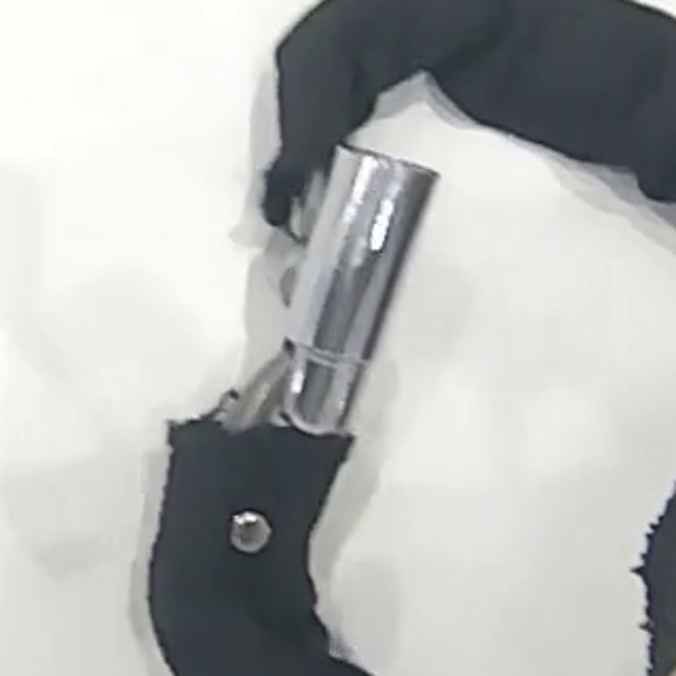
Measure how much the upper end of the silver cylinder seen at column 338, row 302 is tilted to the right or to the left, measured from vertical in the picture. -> 19° to the right.
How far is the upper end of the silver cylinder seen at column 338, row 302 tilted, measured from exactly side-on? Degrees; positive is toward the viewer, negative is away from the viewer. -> 1
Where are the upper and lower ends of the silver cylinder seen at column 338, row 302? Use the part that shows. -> column 387, row 154 and column 289, row 446
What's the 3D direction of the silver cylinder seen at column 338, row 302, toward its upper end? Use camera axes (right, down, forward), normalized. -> [0.32, -0.95, -0.06]
